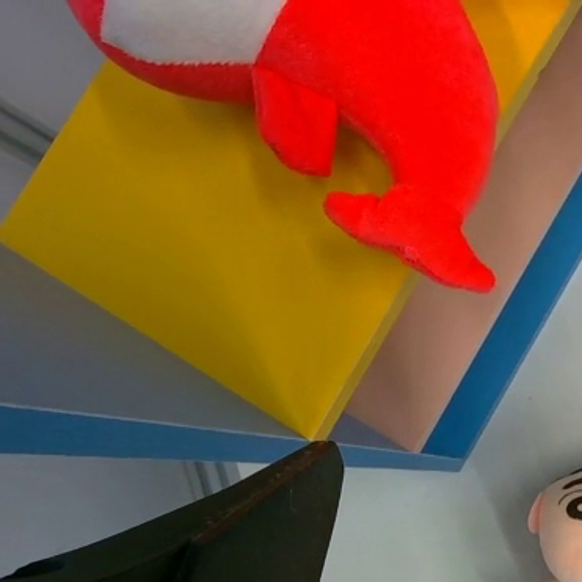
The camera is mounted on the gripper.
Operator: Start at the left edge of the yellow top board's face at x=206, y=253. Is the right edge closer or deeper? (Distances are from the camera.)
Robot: closer
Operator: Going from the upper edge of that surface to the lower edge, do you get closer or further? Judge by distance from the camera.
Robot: closer
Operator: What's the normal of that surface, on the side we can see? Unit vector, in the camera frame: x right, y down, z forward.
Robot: (-0.48, -0.27, -0.83)
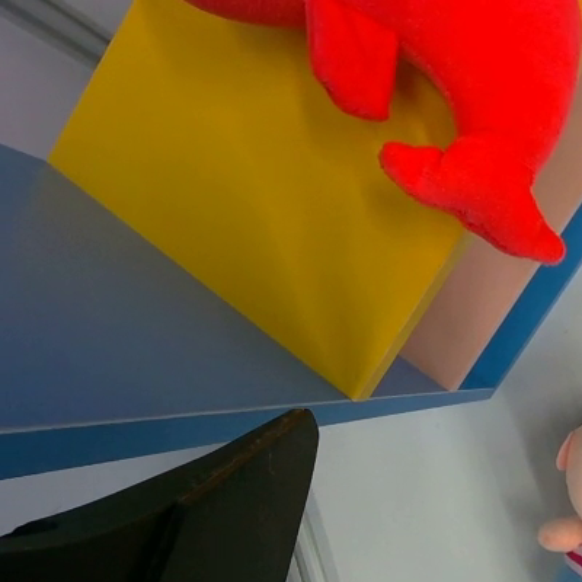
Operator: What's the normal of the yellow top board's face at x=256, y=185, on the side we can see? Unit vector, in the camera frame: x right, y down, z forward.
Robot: (-0.54, -0.12, -0.84)
